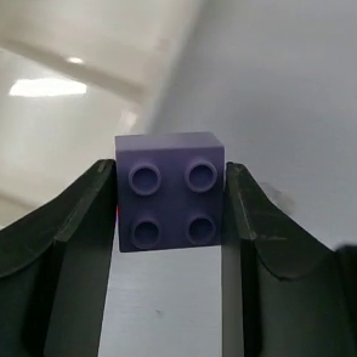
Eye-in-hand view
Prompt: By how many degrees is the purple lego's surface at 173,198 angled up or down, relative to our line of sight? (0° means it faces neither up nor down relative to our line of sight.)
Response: 18° down

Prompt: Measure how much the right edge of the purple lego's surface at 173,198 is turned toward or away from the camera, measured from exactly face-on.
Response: 4° away

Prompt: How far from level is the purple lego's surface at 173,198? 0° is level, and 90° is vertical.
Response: 1°

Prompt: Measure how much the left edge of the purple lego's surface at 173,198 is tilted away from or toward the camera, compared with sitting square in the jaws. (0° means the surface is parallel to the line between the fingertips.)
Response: 5° toward

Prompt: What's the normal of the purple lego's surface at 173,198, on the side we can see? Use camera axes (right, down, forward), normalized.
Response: x=0.08, y=0.27, z=-0.96

